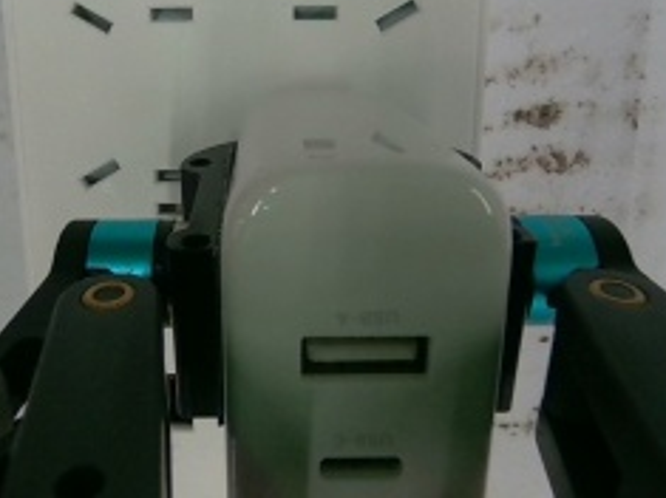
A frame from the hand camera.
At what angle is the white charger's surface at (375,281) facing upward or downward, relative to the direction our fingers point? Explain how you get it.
Normal (right, down, forward): x=0.11, y=0.37, z=-0.92
Fingers: x=-0.11, y=-0.44, z=0.89
Result: 5 degrees upward.
